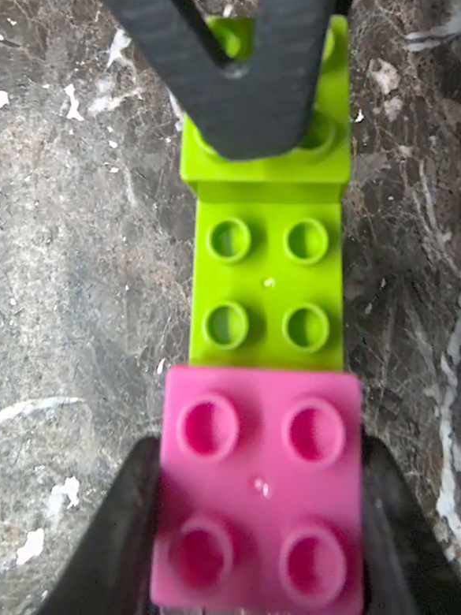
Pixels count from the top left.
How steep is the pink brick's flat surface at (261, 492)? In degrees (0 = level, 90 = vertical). 10 degrees
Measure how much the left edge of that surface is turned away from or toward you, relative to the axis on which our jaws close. 1 degree away from me
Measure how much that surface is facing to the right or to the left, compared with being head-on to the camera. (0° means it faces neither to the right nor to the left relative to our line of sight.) 1 degree to the left
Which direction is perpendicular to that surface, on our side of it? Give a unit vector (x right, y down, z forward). [-0.06, -0.15, -0.99]
